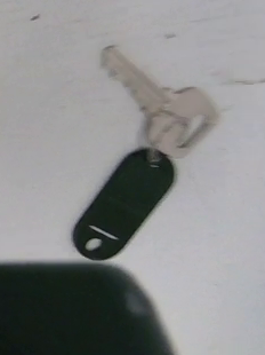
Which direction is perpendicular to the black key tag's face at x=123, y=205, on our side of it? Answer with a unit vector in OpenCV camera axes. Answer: (0.51, 0.35, -0.78)
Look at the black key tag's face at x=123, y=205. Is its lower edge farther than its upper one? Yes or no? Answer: Yes
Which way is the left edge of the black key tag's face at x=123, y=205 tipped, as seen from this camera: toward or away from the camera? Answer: Toward the camera
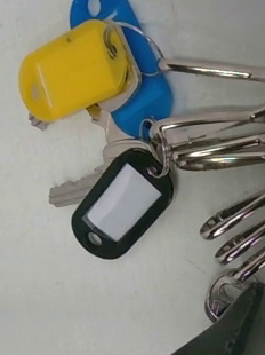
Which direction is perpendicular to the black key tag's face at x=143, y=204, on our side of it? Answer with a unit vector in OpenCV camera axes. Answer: (-0.51, 0.35, -0.79)
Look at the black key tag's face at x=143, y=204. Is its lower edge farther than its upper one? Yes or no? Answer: Yes
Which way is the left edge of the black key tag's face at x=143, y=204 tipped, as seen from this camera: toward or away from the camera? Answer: Away from the camera
